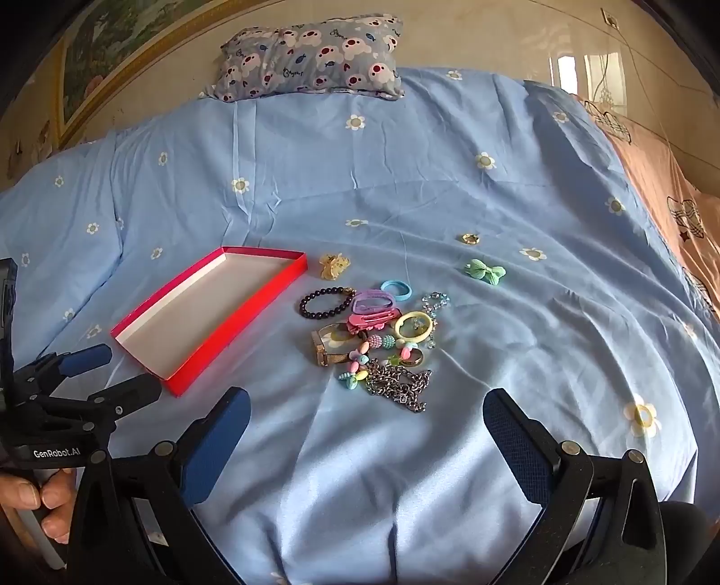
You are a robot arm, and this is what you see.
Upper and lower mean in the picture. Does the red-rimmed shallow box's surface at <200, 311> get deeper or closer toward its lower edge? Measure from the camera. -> closer
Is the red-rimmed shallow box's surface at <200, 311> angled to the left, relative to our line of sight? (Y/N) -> Y
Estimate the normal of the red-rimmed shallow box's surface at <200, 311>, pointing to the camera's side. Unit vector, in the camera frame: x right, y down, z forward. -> x=-0.08, y=-0.82, z=-0.56
